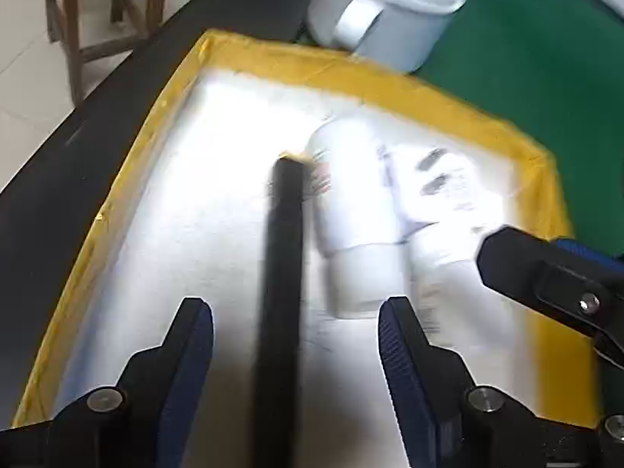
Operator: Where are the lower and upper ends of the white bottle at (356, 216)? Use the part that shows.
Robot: (376, 315) and (335, 118)
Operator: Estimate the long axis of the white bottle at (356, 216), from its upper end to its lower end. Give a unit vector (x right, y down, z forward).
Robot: (0.15, 0.91, -0.38)
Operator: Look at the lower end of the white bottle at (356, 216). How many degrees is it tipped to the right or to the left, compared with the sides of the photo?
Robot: to the right by 12°
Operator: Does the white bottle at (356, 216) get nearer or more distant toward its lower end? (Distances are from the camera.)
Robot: nearer
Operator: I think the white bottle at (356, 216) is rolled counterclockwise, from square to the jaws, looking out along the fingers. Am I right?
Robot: yes
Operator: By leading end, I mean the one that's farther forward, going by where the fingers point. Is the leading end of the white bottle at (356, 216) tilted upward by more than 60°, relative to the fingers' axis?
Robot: no
